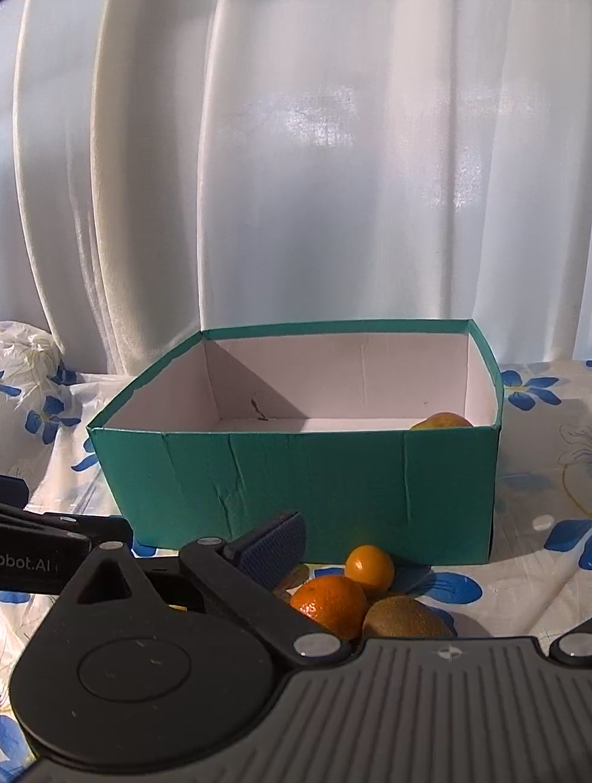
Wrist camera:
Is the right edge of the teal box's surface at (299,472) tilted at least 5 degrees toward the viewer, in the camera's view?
yes
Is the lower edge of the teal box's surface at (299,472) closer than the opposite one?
no
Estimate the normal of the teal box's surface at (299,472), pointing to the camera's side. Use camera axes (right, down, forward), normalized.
x=-0.27, y=0.45, z=-0.85
